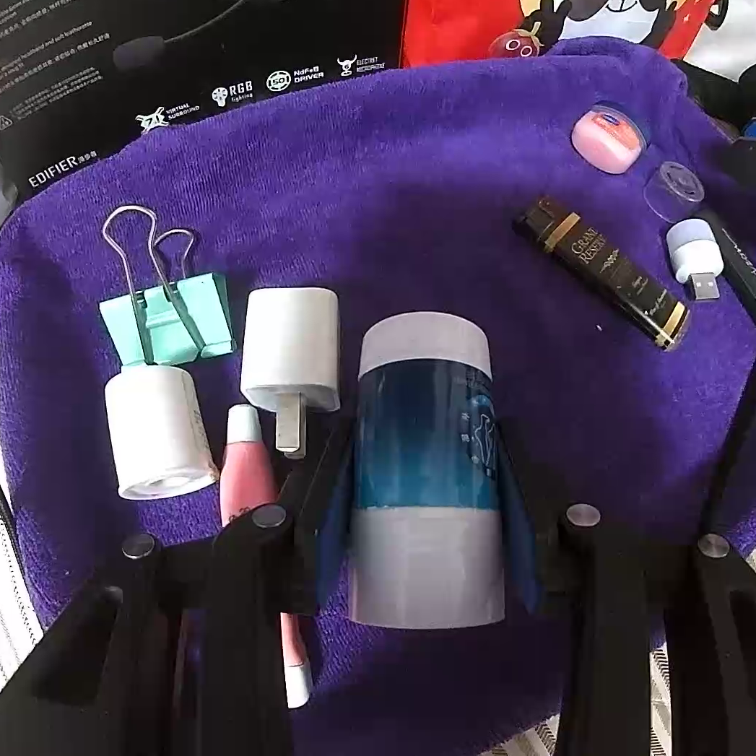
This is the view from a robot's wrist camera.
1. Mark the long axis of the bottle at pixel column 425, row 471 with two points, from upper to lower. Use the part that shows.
column 421, row 311 and column 429, row 629
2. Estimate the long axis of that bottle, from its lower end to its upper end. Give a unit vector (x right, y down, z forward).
(0.02, -0.94, 0.35)
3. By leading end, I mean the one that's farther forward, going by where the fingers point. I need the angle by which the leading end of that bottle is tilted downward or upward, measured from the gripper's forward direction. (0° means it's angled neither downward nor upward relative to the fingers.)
47 degrees up
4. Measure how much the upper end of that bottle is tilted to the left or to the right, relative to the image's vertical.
1 degree left
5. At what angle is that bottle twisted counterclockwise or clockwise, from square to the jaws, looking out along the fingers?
2 degrees CCW
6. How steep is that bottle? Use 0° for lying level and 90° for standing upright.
2 degrees
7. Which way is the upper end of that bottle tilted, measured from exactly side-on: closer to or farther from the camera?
Farther
